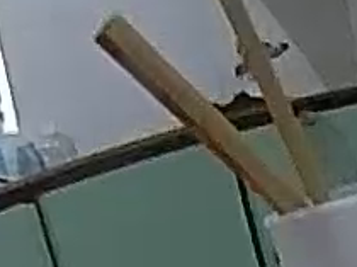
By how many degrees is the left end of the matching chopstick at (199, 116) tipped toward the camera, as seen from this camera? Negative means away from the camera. 3
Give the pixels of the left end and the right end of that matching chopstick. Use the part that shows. (102, 22) and (295, 213)
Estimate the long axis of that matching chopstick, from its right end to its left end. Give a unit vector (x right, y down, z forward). (-0.70, -0.71, -0.05)
